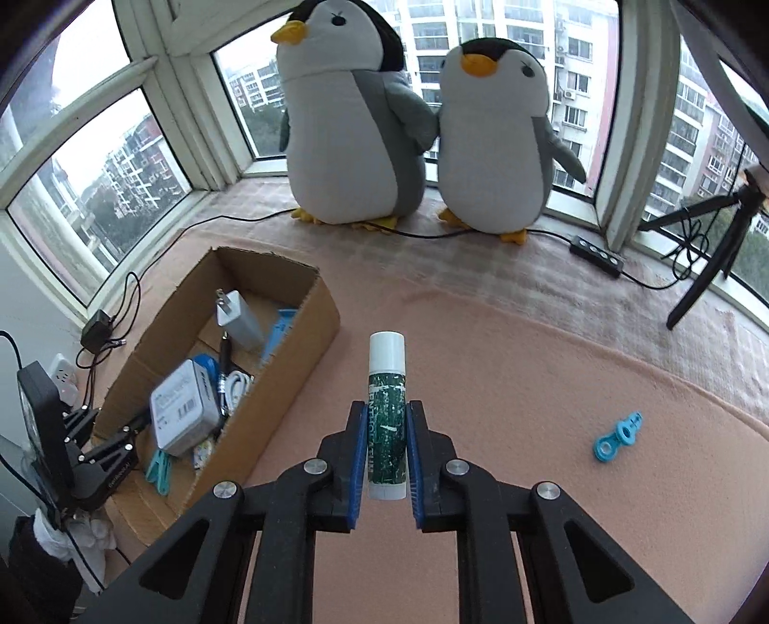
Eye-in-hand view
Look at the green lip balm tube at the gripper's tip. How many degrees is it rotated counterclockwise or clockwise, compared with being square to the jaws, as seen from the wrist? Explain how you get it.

Ends: upper x=387, y=331; lower x=386, y=500
Axis, lower to upper (right, down, forward): [0.01, -0.86, 0.51]
Fingers: [0.00, -0.19, 0.98]
Result: 0°.

